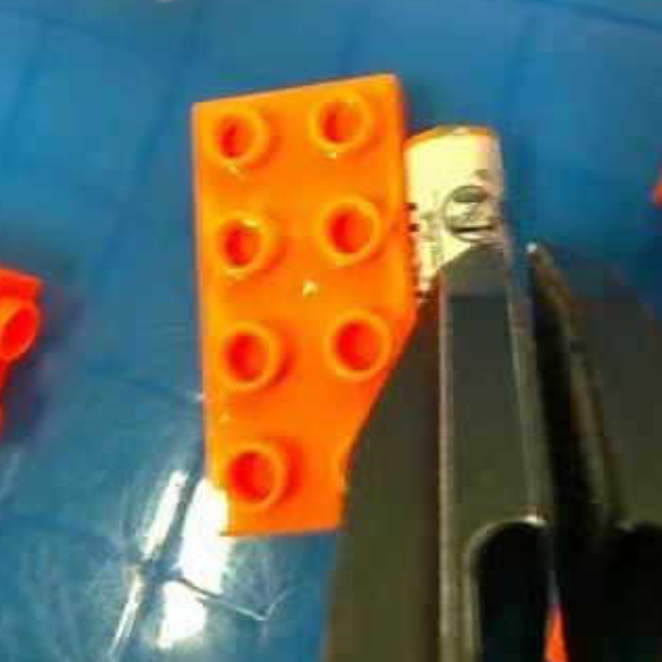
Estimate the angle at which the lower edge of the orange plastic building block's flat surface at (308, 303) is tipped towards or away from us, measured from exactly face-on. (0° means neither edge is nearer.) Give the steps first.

Normal (right, down, forward): x=-0.19, y=-0.09, z=-0.98
Result: Towards by 7°.

